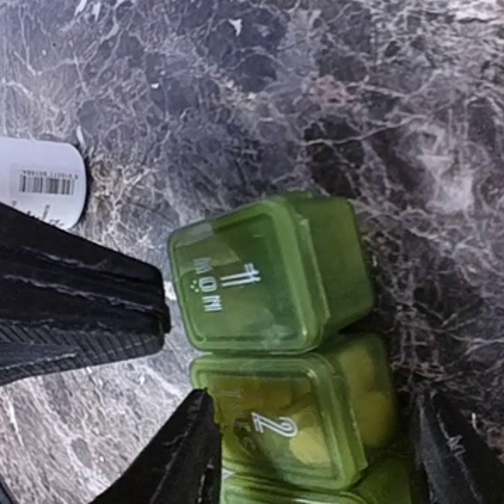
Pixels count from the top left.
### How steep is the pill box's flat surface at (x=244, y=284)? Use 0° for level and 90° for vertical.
6 deg

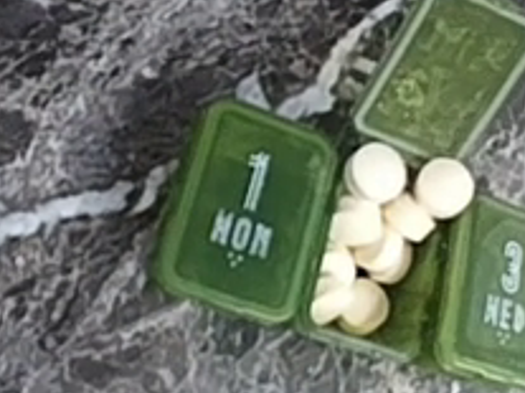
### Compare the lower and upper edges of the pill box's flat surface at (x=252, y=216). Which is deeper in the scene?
The upper edge

